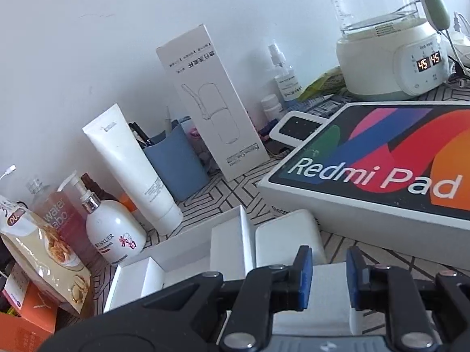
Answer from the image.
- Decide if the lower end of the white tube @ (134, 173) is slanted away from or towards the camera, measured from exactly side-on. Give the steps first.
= Ends: lower (173, 230); upper (100, 114)
Axis, upper to lower (right, down, forward): [0.48, 0.81, 0.33]
Result: Away from the camera
